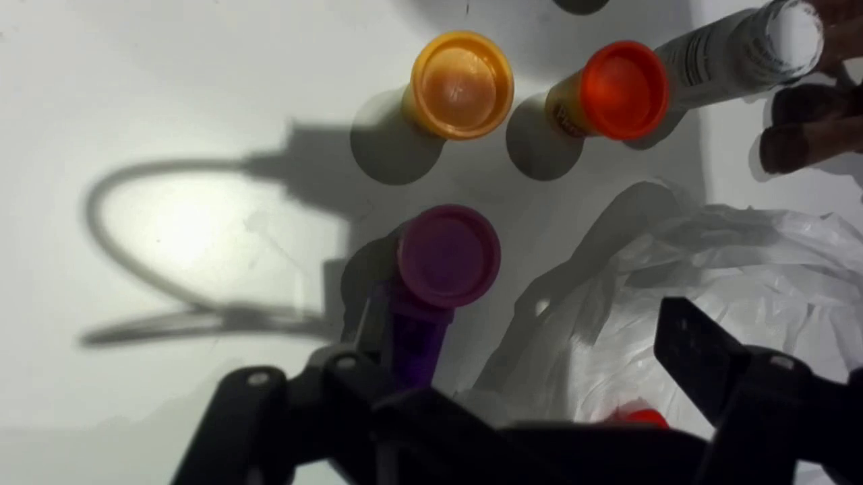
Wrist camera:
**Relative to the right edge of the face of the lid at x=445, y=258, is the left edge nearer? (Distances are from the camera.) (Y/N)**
Y

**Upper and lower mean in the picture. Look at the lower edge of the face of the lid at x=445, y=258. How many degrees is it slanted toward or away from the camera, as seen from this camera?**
6 degrees away

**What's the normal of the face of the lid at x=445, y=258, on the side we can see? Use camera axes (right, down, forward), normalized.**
x=0.28, y=0.07, z=-0.96

